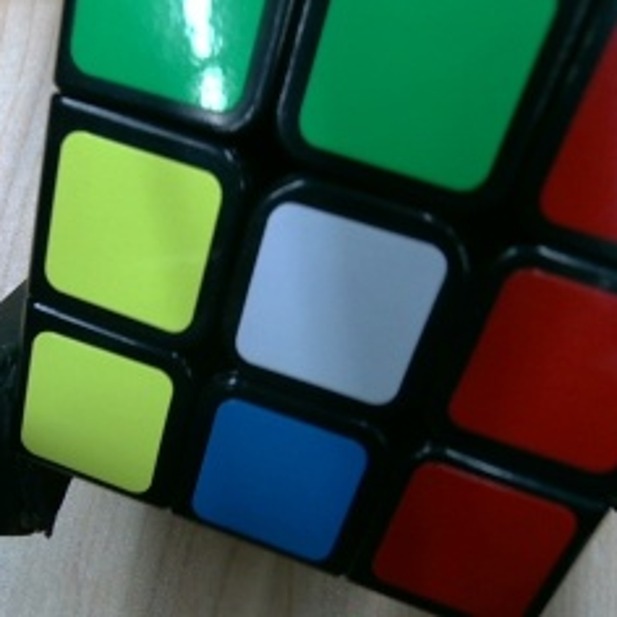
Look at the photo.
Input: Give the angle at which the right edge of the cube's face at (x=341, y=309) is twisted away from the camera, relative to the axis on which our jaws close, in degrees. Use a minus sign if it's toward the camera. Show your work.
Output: Normal (right, down, forward): [-0.13, 0.33, -0.93]
Line between the fingertips: [1.00, 0.00, 0.06]
Result: -11
